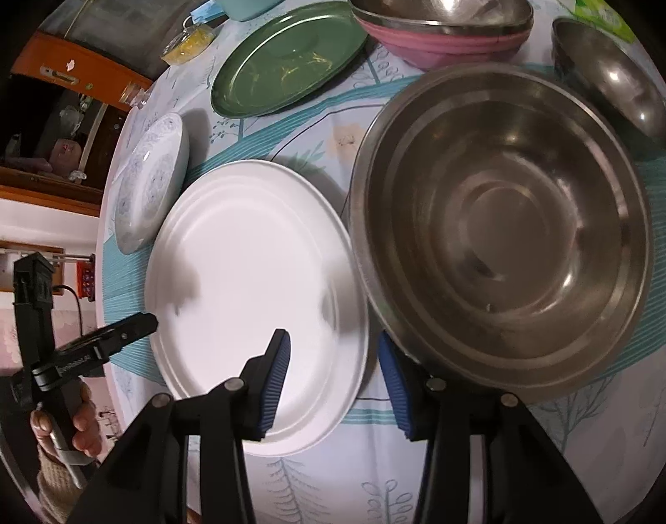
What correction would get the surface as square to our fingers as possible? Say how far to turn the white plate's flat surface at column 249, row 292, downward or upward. Turn it down by 18 degrees
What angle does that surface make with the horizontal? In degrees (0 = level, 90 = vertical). 2 degrees
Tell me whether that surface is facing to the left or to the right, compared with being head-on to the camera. Left
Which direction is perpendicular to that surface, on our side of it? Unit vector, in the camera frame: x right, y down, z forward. (-0.36, -0.07, -0.93)
